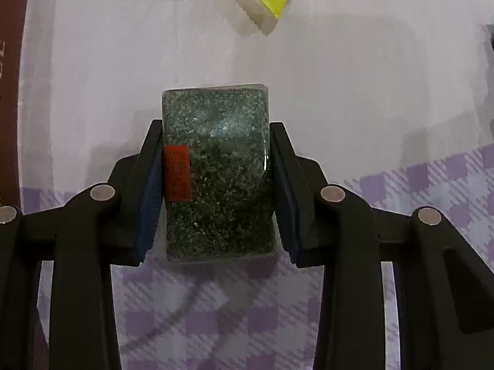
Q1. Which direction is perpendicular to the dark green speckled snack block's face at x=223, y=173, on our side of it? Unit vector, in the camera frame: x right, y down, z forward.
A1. x=0.06, y=0.06, z=-1.00

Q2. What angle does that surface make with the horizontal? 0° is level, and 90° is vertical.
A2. 4°.

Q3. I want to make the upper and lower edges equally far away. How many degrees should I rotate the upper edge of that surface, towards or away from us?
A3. Turn it 2° away from us.

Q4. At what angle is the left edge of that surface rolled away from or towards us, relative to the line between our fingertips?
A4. 3° away.

